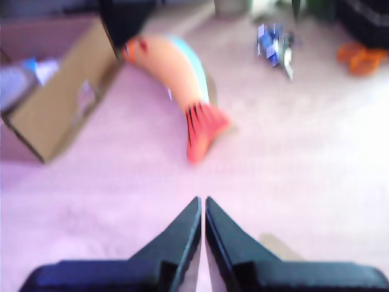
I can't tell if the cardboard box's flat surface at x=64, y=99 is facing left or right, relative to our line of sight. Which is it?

right

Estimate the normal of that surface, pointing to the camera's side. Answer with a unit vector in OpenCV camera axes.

(0.96, 0.06, -0.26)

